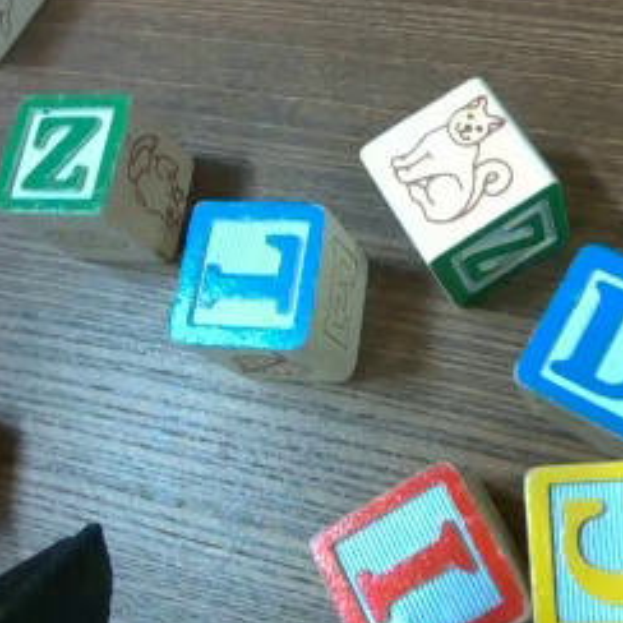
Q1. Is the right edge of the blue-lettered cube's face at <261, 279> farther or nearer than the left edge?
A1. Nearer.

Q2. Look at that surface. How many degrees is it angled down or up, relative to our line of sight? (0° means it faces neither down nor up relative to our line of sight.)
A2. Up by 20°.

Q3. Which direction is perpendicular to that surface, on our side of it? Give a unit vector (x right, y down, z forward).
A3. [-0.37, -0.27, -0.89]

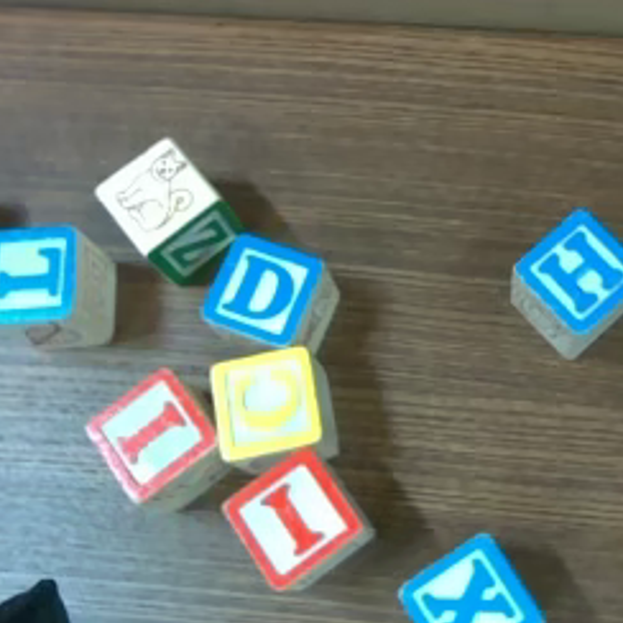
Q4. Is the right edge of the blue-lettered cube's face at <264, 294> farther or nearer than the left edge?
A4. Nearer.

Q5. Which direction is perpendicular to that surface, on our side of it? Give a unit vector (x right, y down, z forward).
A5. [-0.20, -0.32, -0.93]

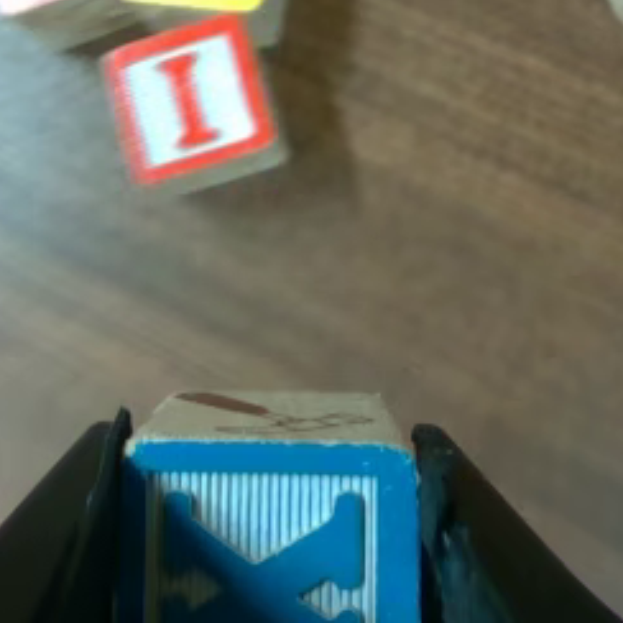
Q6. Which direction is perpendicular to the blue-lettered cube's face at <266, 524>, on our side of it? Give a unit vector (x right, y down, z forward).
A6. [0.02, 0.14, -0.99]

